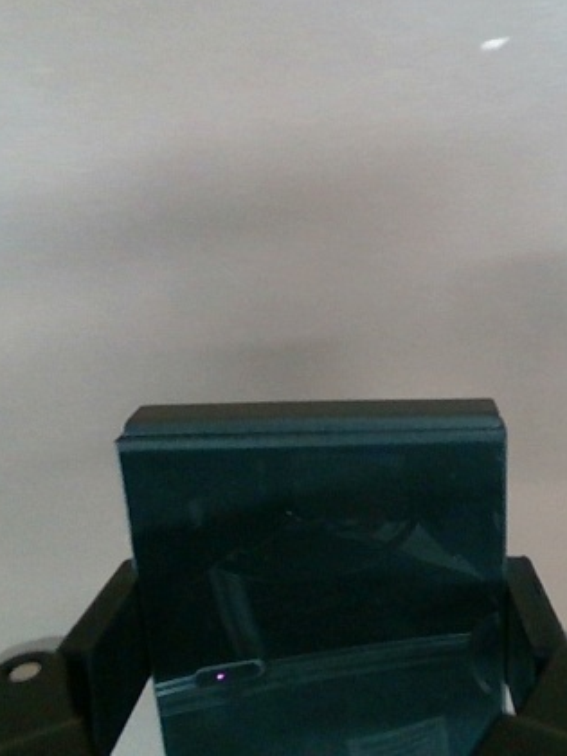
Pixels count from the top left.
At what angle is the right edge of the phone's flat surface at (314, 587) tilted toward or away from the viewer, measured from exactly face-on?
5 degrees toward the viewer
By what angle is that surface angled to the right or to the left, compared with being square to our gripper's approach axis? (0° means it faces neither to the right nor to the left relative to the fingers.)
1 degree to the left
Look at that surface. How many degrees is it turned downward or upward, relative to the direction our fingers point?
6 degrees downward
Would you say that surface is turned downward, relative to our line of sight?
yes
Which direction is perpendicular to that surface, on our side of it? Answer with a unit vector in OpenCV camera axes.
x=-0.13, y=0.29, z=-0.95
